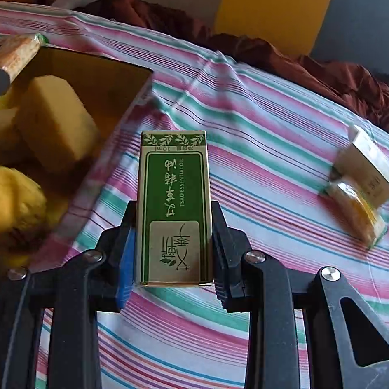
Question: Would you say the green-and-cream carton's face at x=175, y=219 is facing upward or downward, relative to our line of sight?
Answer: upward

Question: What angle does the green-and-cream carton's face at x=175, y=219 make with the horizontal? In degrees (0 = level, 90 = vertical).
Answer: 17 degrees

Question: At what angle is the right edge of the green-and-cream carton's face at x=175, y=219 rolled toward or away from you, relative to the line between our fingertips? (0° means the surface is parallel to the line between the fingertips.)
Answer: 3 degrees toward me

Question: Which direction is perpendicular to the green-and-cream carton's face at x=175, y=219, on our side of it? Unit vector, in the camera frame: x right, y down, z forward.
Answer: [0.04, -0.31, -0.95]

